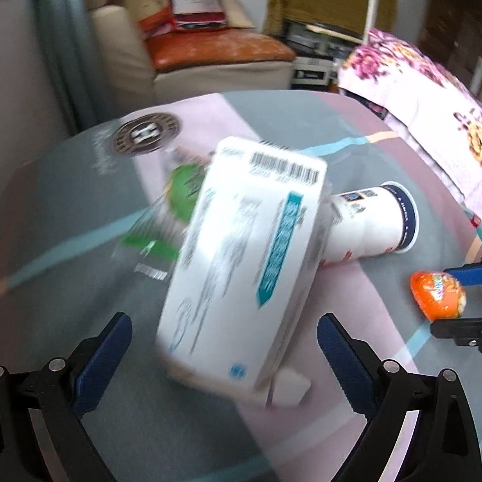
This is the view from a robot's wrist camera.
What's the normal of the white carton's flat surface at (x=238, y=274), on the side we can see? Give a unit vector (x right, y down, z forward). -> [-0.10, -0.10, -0.99]
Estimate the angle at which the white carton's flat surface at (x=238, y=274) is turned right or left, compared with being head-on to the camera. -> 7 degrees left
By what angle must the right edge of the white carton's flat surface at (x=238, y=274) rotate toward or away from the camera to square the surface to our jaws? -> turn it 11 degrees away from the camera
